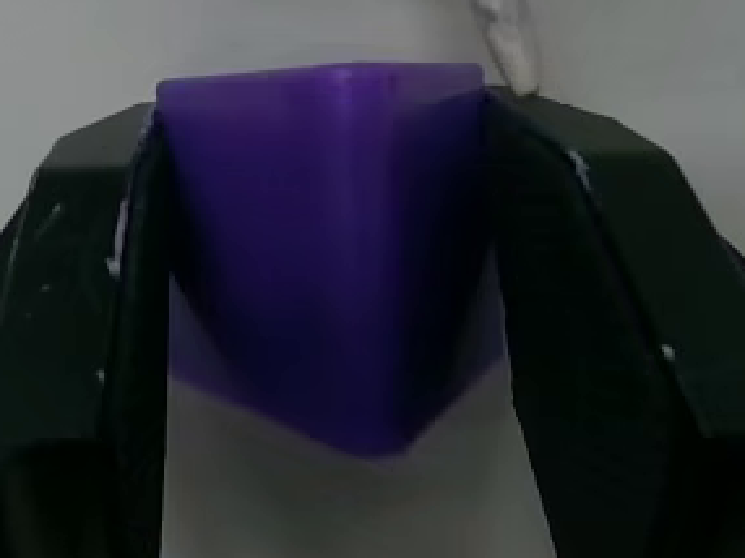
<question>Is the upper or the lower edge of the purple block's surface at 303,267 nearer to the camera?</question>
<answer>Upper</answer>
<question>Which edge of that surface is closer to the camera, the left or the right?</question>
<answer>Right</answer>
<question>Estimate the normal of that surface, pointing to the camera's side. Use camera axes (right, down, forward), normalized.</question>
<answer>x=-0.42, y=0.24, z=-0.88</answer>
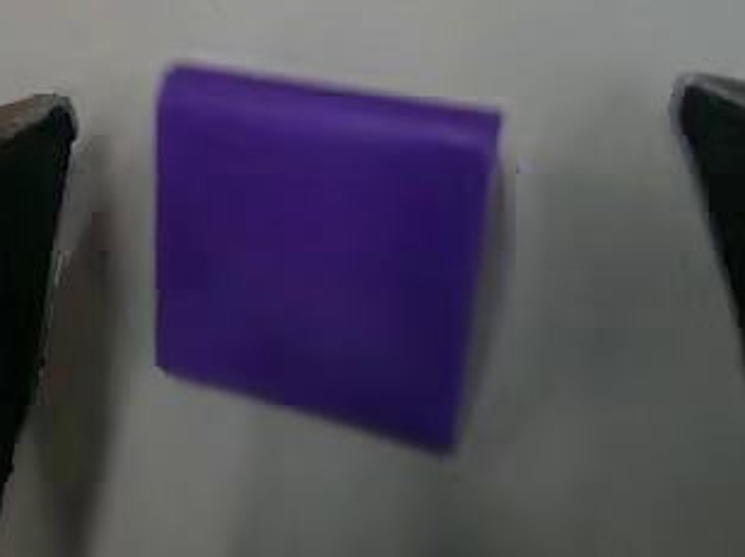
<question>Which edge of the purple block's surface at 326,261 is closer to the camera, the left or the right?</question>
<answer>Right</answer>
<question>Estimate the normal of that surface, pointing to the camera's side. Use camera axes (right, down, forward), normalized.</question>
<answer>x=-0.17, y=0.49, z=-0.86</answer>
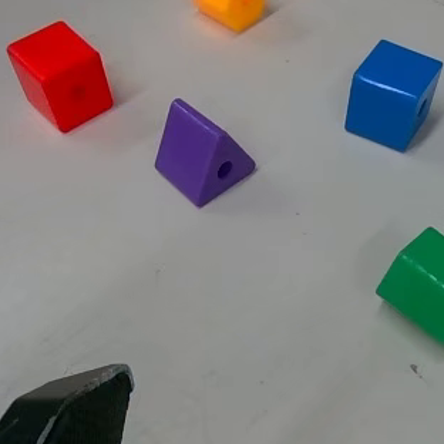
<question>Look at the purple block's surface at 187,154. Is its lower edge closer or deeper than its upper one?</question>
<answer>Deeper</answer>
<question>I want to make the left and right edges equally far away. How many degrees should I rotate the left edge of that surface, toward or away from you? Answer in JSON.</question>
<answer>{"turn": "toward", "degrees": 47}</answer>
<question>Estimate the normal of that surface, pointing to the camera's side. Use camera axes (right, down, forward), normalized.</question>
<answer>x=-0.68, y=0.19, z=-0.70</answer>
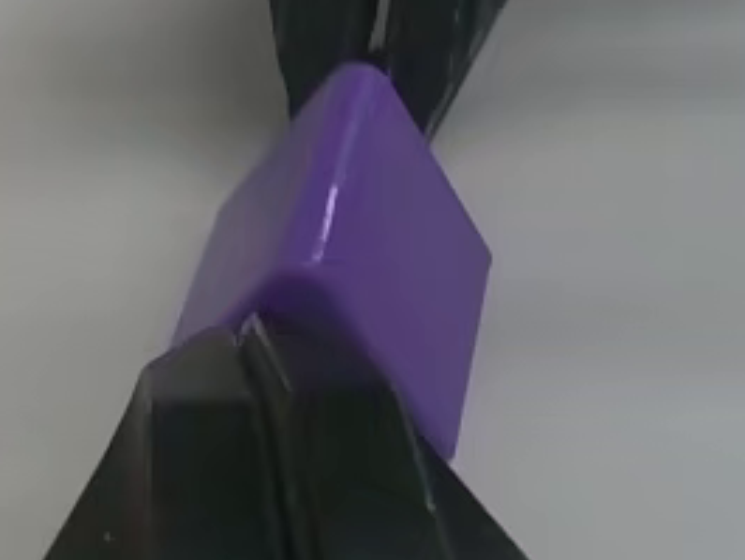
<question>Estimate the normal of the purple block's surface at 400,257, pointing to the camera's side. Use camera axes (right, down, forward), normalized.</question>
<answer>x=0.86, y=-0.16, z=-0.48</answer>
